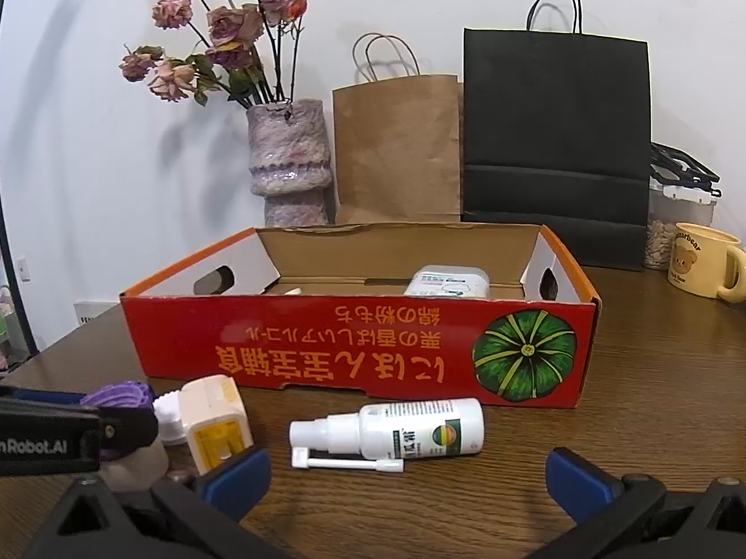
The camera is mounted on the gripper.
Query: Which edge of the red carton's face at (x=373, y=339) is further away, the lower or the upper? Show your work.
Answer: Normal (right, down, forward): (-0.23, 0.36, -0.90)
Result: the lower edge
